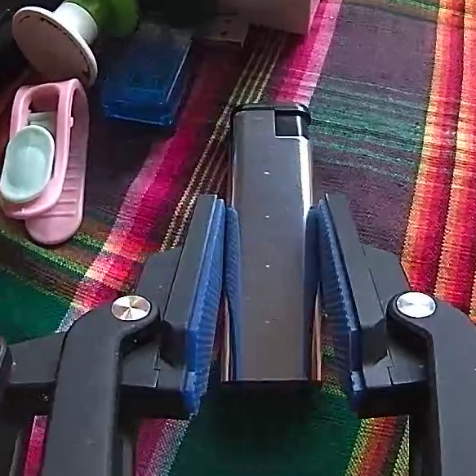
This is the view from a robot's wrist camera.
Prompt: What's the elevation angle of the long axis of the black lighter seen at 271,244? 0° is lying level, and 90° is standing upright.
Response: 1°

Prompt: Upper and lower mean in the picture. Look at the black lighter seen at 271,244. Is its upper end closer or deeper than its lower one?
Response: deeper

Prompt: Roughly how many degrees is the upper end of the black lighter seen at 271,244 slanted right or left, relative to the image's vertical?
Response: 1° left

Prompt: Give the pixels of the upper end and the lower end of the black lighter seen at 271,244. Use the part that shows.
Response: 269,104 and 272,383

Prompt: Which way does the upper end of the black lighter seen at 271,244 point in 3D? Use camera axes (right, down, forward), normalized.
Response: [0.02, -0.93, 0.38]

